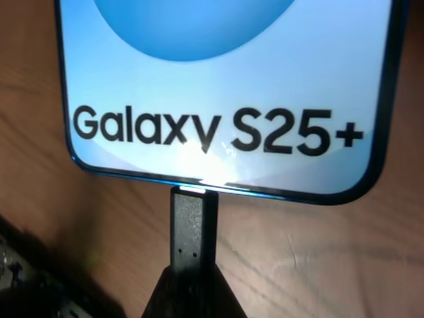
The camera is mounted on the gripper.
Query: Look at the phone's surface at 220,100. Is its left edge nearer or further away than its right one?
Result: Further away
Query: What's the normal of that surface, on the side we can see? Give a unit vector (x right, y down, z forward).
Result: x=-0.27, y=0.16, z=-0.95
